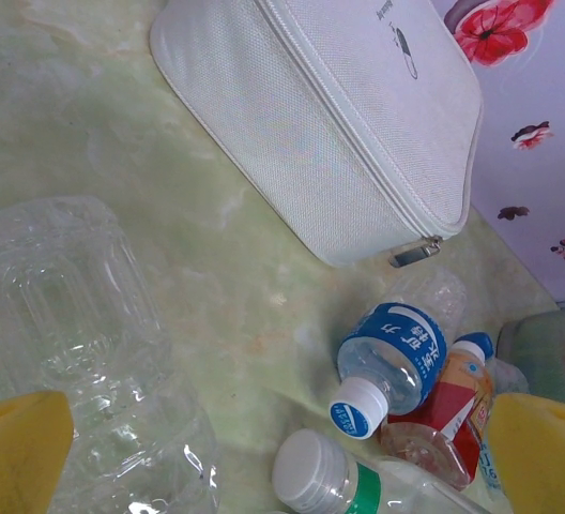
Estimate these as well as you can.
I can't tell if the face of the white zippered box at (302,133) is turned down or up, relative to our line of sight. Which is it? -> down
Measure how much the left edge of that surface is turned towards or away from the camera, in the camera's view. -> away from the camera by 22 deg
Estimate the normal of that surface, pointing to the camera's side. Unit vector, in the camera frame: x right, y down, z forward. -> (-0.37, 0.64, -0.67)
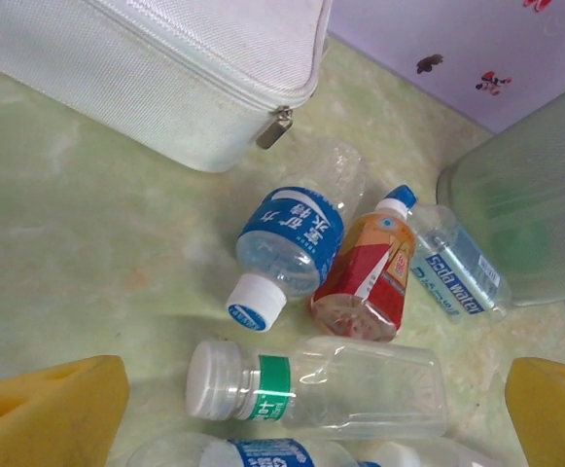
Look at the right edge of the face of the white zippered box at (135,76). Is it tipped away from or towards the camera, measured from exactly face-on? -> towards the camera
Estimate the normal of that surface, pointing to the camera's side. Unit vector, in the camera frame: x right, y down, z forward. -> (-0.15, 0.84, -0.53)
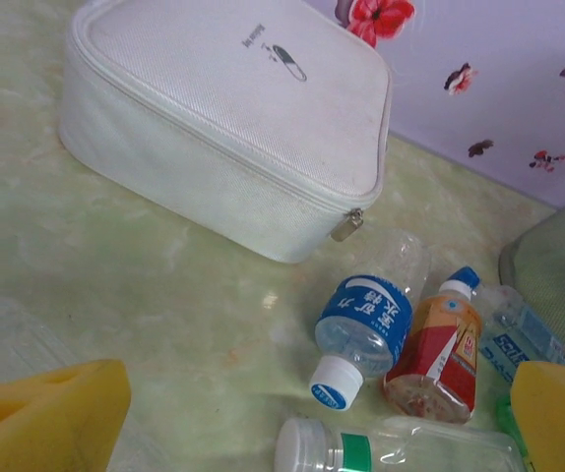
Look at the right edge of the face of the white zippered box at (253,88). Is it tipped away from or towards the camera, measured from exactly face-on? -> away from the camera
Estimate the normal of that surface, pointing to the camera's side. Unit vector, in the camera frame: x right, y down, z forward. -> (0.44, -0.51, -0.74)
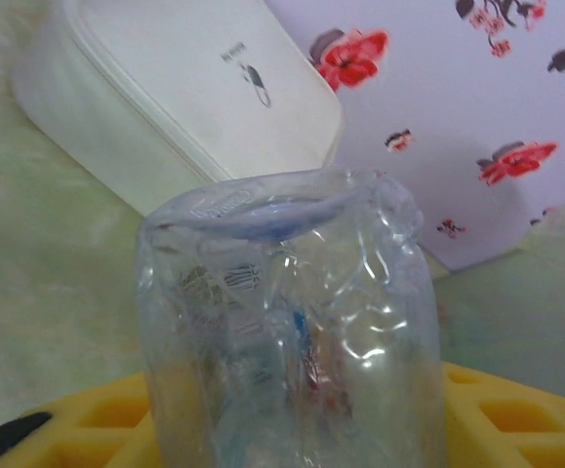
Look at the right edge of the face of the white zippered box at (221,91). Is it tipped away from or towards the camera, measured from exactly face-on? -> away from the camera
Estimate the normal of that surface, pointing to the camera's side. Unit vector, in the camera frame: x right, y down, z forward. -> (0.71, -0.35, -0.61)
